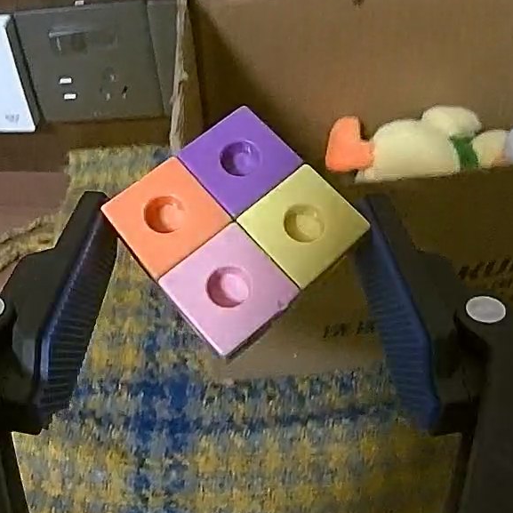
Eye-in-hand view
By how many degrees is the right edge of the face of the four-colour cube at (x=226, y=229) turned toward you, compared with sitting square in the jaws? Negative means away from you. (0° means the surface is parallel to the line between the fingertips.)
2

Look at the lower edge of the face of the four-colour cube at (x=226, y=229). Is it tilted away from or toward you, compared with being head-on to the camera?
toward

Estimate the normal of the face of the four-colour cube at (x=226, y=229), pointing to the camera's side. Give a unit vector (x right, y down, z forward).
x=0.02, y=-0.28, z=-0.96

